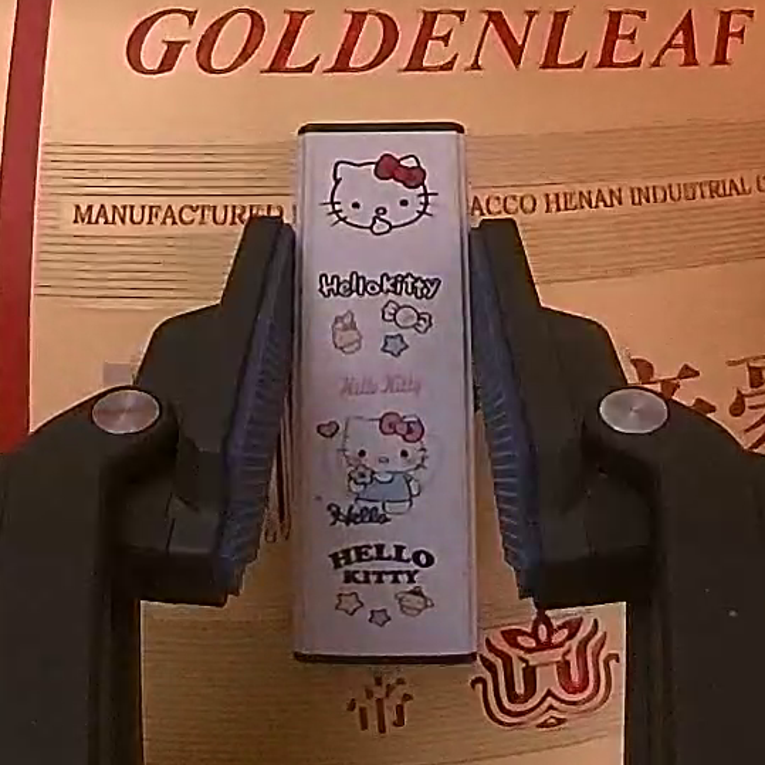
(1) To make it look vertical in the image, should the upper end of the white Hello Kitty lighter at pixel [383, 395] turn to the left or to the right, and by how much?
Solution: turn it left by 1°
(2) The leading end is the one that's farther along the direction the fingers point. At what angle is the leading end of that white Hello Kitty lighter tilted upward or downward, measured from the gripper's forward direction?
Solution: up by 48°
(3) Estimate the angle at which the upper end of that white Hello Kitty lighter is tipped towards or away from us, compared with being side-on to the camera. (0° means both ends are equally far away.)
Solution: away by 3°
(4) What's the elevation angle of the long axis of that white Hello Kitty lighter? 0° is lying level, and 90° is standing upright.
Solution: 0°
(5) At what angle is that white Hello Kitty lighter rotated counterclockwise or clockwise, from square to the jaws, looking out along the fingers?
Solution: CW by 1°
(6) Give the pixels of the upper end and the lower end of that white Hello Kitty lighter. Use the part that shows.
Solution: [386, 121] and [380, 664]
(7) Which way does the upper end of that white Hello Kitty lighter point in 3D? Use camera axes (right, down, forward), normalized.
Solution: x=0.01, y=-1.00, z=0.05
